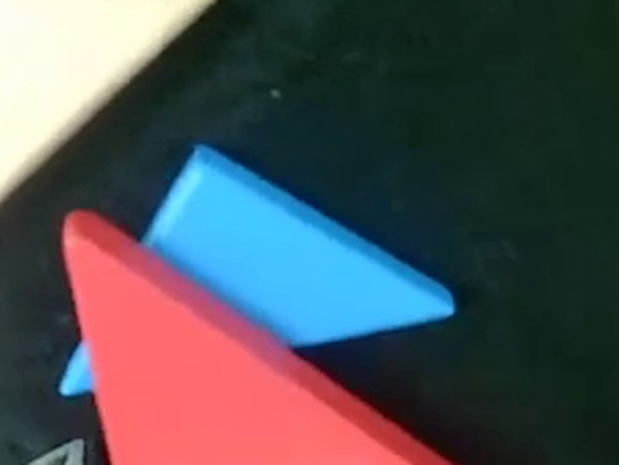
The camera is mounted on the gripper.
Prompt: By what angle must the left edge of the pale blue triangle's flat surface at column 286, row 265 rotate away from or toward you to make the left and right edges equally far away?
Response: Turn it 1 degree toward me.

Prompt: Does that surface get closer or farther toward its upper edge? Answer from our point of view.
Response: Closer.

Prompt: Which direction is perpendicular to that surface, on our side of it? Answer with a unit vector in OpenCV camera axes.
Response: [0.01, 0.33, -0.94]

